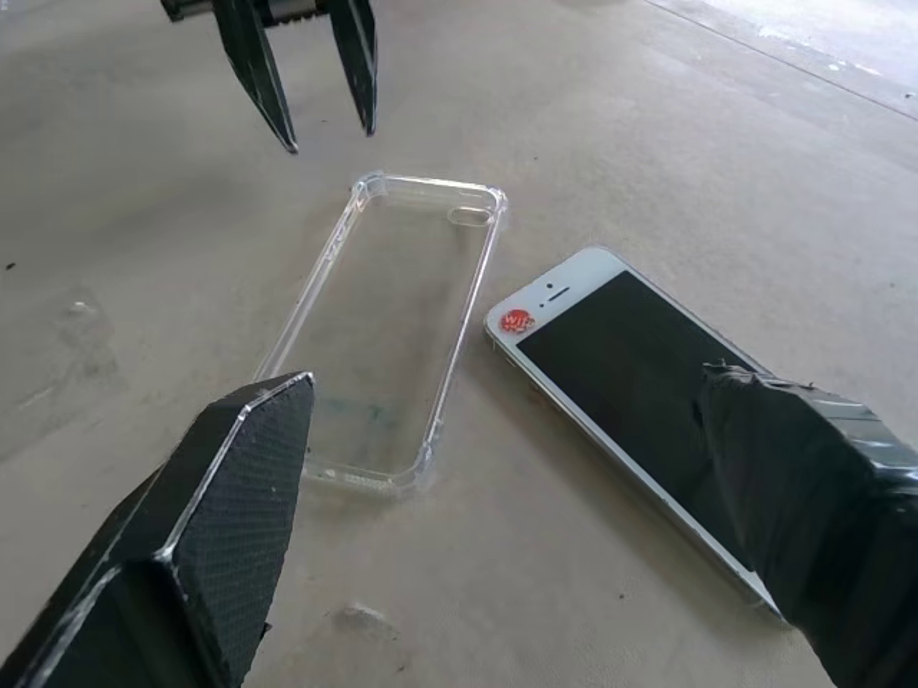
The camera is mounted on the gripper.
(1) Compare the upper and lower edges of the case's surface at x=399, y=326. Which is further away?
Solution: the upper edge
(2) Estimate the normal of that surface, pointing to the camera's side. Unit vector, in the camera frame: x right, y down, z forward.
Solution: [-0.03, -0.57, -0.82]
